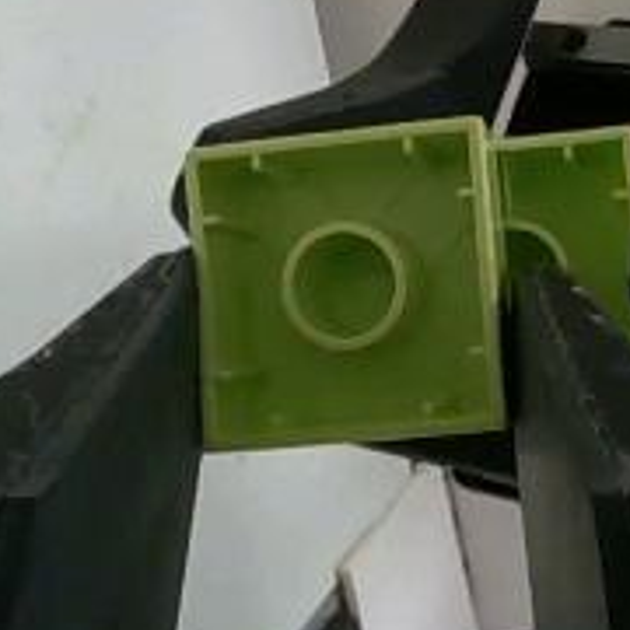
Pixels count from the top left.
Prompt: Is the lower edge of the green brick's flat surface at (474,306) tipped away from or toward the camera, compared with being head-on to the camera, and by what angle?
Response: toward the camera by 4°

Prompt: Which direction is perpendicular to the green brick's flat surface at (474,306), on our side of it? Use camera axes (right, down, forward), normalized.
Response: [-0.14, -0.07, -0.99]

